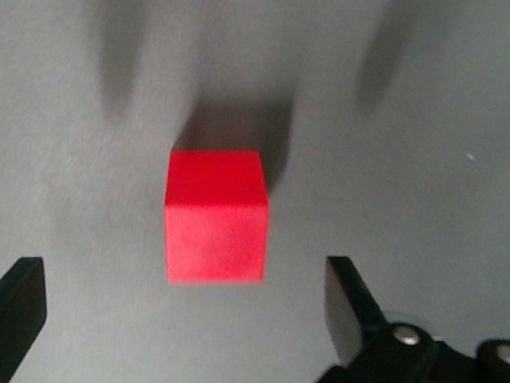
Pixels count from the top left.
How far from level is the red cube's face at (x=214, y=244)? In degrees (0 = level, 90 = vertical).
4°
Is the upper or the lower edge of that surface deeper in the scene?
lower
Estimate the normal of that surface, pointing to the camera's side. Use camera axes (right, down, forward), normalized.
x=0.08, y=0.53, z=-0.85
